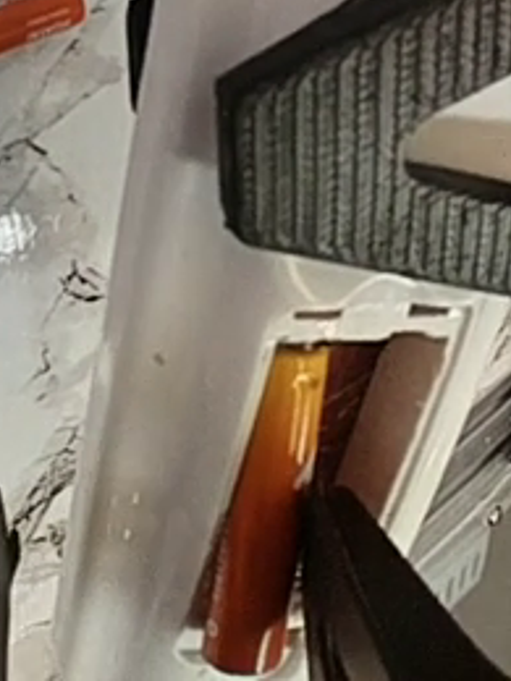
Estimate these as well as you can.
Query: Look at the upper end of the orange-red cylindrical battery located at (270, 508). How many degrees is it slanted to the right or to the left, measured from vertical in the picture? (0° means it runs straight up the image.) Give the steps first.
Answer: Ends: upper (304, 342); lower (230, 673)
Result: right by 12°
